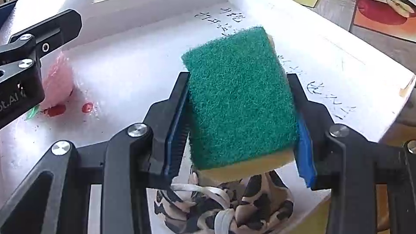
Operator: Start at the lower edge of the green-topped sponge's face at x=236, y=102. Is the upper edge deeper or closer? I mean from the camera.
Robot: Deeper
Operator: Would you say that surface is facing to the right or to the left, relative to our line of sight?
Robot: Left
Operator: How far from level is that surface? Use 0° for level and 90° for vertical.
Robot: 24°
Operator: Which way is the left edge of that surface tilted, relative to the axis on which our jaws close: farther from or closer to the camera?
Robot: Farther
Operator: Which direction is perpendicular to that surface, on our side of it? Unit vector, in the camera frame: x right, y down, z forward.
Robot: x=-0.29, y=-0.29, z=-0.91
